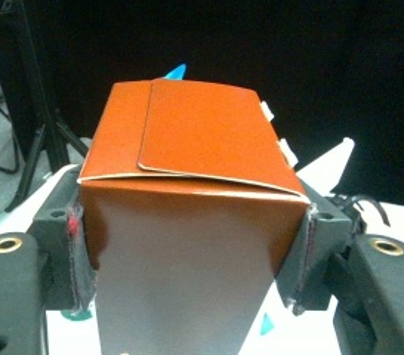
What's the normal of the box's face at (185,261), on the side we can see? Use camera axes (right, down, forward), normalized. [0.09, 0.53, -0.84]
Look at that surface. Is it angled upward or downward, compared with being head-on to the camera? down
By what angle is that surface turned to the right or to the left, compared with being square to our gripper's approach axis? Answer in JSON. {"direction": "left", "degrees": 3}
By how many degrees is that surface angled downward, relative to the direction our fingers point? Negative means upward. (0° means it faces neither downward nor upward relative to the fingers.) 14
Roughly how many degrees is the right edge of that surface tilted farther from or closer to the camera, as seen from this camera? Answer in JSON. {"direction": "farther", "degrees": 3}
